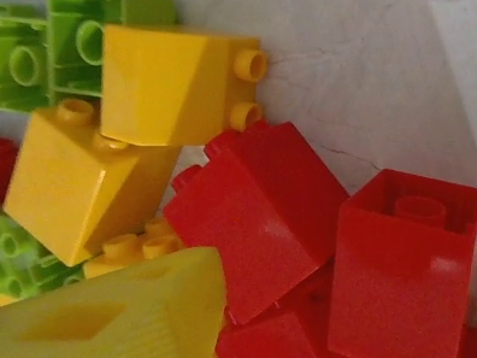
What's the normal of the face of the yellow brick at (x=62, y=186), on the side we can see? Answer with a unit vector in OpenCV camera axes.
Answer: (-0.57, 0.27, -0.77)
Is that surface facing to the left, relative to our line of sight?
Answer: Yes.
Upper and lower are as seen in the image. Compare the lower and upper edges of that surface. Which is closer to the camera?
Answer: Upper.
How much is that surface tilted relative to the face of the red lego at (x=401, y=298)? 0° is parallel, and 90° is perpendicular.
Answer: 3°.
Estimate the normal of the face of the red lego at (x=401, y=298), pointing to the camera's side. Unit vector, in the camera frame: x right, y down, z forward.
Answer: (-0.59, 0.23, -0.77)
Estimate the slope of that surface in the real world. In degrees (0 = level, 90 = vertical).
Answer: 3°.
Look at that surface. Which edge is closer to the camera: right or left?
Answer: Right.
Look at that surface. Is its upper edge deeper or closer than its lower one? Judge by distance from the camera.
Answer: Closer.
